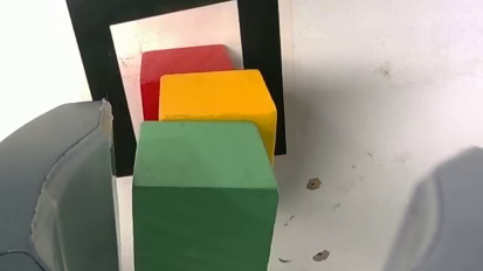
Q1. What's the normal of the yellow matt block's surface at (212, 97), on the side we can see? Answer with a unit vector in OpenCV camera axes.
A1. [0.04, -0.86, -0.51]

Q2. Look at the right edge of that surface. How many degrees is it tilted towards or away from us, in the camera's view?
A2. 0°

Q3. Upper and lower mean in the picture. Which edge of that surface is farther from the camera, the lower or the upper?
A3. the upper edge

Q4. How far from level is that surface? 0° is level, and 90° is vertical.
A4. 88°

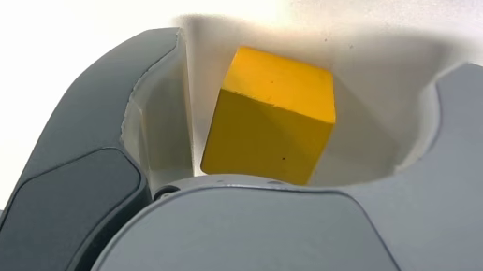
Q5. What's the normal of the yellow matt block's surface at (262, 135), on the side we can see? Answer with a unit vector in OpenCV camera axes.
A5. [-0.14, 0.54, -0.83]

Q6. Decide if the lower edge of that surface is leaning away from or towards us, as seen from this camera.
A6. away from us

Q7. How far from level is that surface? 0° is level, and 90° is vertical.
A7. 4°

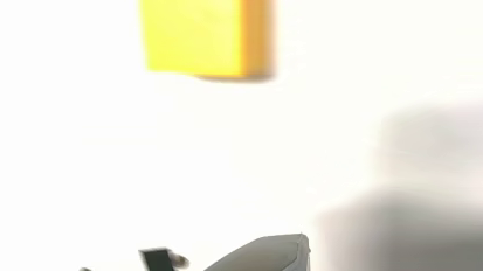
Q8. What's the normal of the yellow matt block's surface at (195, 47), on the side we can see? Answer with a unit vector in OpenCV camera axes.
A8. [-0.31, 0.18, -0.93]

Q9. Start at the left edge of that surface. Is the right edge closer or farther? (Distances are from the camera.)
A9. closer

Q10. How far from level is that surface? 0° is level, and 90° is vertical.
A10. 1°

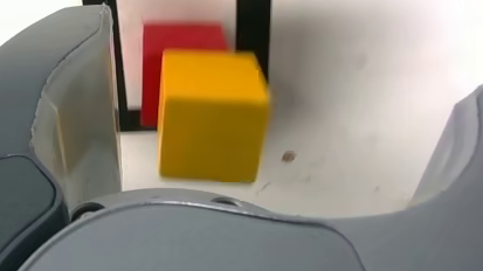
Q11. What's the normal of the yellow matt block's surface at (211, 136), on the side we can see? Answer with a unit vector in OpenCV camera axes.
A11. [0.14, 0.56, -0.82]

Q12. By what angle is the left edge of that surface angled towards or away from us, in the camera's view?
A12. towards us by 6°

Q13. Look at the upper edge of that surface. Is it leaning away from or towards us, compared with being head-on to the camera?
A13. towards us

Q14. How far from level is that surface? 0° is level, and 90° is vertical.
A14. 2°

